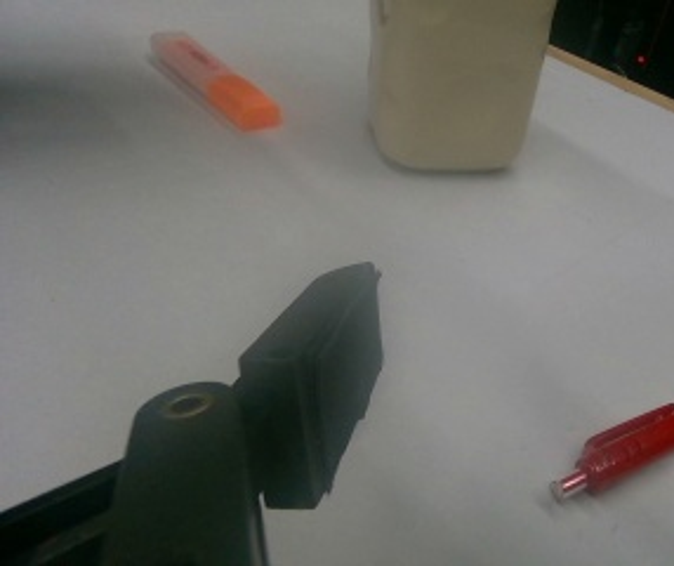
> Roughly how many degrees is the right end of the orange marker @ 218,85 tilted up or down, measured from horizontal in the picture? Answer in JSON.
{"direction": "down", "degrees": 40}
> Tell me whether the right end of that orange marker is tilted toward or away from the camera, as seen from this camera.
Toward.
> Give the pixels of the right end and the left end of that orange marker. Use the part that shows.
273,130 and 155,32
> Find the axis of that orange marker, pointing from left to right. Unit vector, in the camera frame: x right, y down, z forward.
x=0.56, y=0.57, z=-0.60
